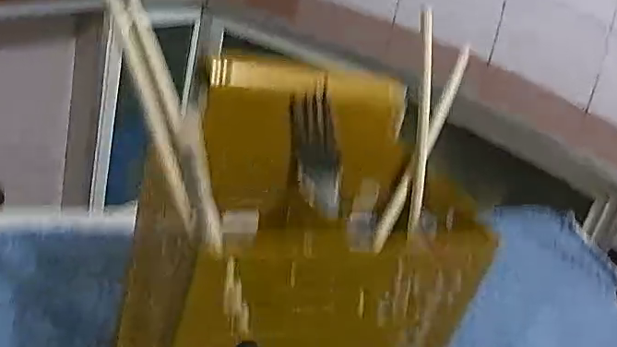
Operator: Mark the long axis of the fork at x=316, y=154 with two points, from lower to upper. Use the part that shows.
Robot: x=325, y=220 and x=304, y=89
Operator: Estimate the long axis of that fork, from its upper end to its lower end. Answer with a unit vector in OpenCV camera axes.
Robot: [0.14, 0.89, 0.44]
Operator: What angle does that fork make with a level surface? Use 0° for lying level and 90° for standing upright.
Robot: 65°
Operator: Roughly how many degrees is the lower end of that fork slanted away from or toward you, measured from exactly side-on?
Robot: Away from me by 25°
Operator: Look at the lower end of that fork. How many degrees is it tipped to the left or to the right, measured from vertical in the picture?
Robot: To the right by 9°
